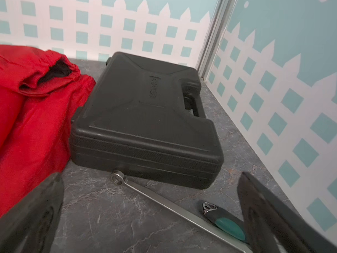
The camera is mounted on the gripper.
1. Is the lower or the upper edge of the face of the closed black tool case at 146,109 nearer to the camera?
lower
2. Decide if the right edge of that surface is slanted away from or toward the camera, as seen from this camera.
away
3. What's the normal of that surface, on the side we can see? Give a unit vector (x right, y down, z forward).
(0.26, -0.71, -0.66)
